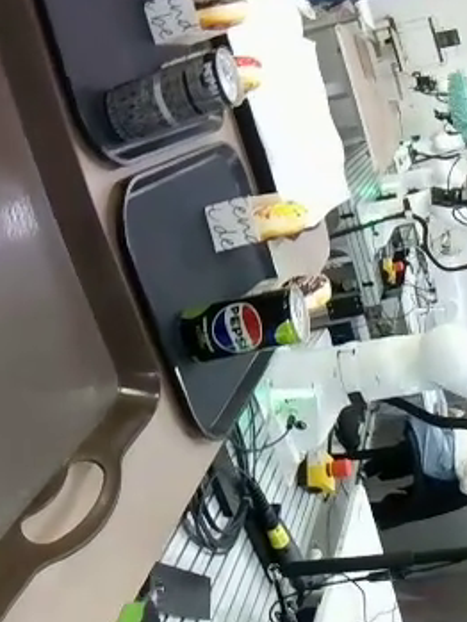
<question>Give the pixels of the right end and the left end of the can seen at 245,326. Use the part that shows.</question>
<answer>308,312 and 182,341</answer>
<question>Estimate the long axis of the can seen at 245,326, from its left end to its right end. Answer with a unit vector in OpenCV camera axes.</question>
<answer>x=0.91, y=-0.22, z=-0.35</answer>
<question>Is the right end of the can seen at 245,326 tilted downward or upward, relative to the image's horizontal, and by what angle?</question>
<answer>13° up</answer>
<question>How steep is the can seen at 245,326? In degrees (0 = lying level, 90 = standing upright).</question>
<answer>87°</answer>
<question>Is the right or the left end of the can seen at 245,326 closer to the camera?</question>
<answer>right</answer>
